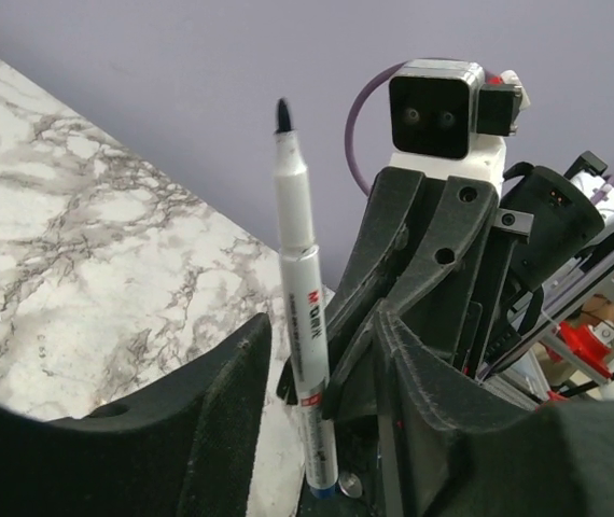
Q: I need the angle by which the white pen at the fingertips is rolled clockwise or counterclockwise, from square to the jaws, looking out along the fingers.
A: 3 degrees CCW
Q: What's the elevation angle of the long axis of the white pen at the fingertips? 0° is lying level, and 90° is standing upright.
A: 51 degrees
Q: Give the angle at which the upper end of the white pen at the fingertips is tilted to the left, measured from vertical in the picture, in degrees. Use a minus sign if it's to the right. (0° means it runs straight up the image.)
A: 5
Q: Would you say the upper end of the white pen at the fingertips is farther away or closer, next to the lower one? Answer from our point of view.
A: closer
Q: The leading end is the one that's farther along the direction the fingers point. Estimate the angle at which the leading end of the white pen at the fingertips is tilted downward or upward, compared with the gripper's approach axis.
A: 69 degrees up
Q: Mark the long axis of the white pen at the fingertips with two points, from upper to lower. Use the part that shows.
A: [284, 99] and [322, 498]
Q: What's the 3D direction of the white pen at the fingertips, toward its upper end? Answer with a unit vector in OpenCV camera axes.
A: (-0.07, -0.88, -0.48)
